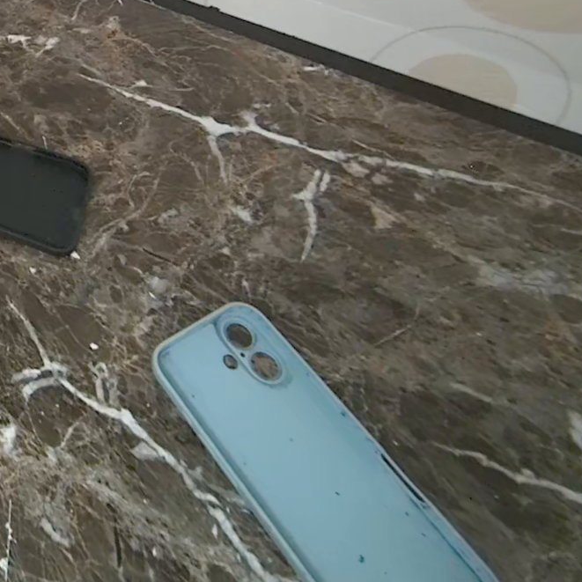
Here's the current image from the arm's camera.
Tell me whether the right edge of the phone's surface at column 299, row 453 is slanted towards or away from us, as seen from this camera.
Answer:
away from us
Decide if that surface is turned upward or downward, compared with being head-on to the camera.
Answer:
upward
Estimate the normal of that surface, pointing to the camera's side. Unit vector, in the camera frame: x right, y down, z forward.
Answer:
x=0.34, y=-0.38, z=-0.86
